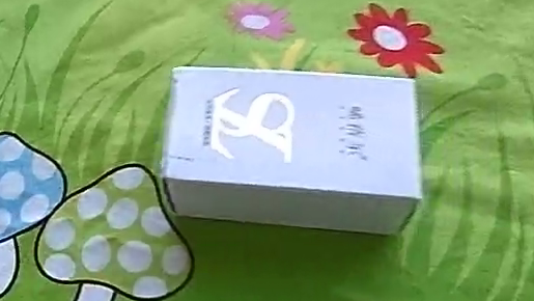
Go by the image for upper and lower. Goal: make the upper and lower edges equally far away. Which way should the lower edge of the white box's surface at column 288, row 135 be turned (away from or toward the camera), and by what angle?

turn it away from the camera by 26°

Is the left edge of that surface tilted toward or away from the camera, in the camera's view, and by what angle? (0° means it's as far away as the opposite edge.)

toward the camera by 3°

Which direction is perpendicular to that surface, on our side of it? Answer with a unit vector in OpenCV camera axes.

[0.02, -0.42, -0.91]

